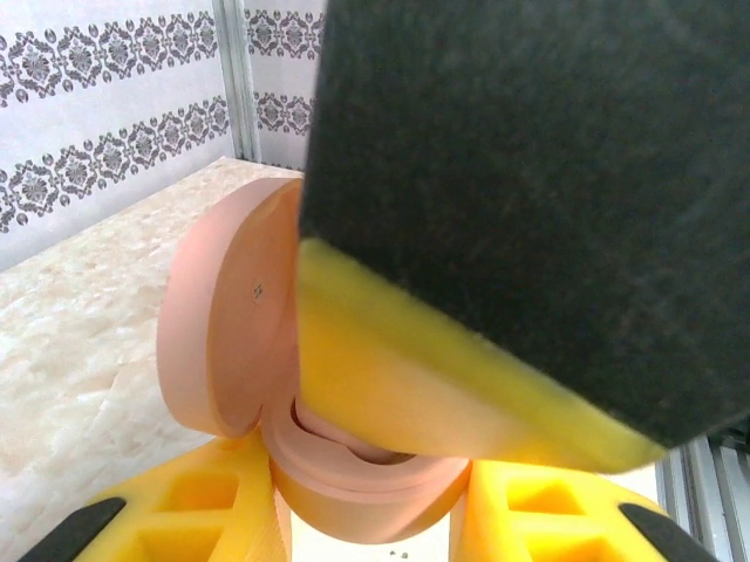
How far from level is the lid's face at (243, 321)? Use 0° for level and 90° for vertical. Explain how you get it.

Normal (right, down, forward): [0.99, 0.08, -0.10]
Up: [0.03, -0.82, -0.58]
Result: 89°

